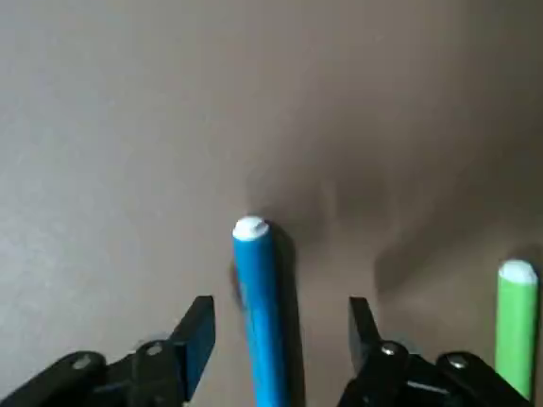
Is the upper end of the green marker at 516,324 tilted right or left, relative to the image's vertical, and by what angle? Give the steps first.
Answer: Ends: upper 518,260; lower 513,394
Result: 2 degrees right
